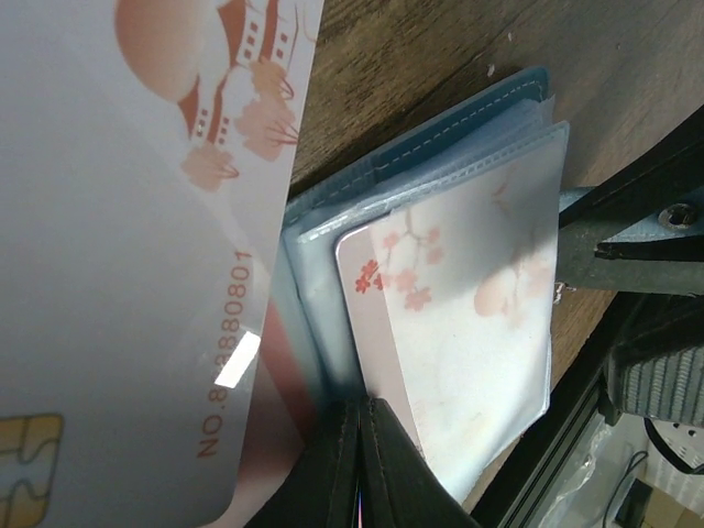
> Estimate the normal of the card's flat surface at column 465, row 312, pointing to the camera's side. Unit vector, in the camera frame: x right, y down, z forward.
[0.53, 0.35, -0.77]
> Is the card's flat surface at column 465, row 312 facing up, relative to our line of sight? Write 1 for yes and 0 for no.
0
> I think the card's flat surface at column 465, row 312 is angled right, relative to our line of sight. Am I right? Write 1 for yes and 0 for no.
1
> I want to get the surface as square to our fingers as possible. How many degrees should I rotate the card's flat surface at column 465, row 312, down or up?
turn it 1 deg up
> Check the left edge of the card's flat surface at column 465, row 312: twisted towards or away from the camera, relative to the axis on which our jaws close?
towards the camera
